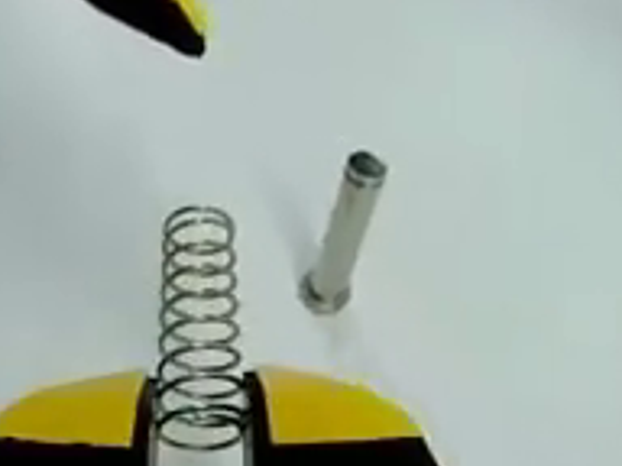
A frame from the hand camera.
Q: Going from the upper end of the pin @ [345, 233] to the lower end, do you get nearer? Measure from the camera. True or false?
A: False.
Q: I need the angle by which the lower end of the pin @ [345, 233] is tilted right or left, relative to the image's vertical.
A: 19 deg left.
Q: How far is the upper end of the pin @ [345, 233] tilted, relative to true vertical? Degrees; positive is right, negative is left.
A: 0
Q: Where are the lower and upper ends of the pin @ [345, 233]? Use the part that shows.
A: [317, 312] and [371, 153]
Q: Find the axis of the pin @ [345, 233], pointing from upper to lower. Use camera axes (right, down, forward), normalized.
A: [-0.19, 0.67, 0.71]
